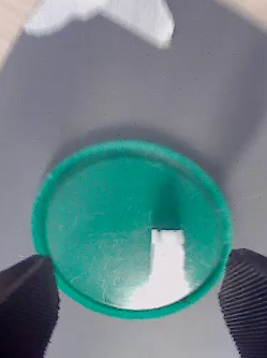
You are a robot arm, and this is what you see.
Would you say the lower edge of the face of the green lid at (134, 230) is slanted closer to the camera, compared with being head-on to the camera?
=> No
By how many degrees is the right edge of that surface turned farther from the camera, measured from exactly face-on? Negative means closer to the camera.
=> -8
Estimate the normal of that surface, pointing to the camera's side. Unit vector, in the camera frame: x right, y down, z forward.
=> [-0.13, 0.15, -0.98]
